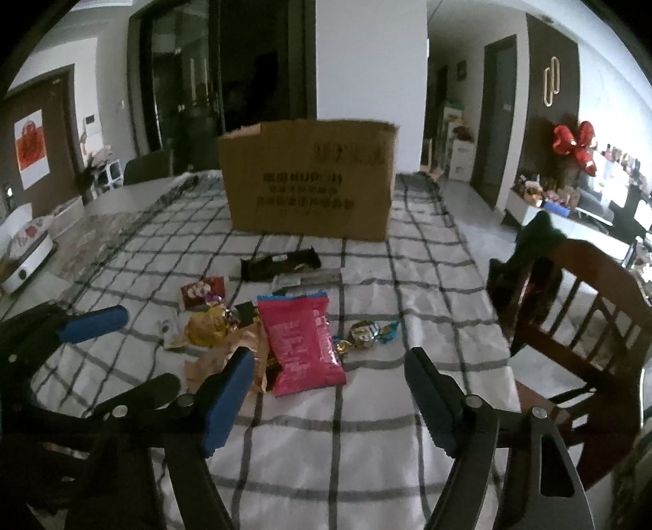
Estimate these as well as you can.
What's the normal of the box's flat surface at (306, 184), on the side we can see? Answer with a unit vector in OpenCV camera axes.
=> [-0.21, 0.62, -0.76]
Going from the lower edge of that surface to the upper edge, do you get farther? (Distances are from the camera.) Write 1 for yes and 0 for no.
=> 0
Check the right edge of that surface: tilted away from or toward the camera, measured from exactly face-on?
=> Toward the camera
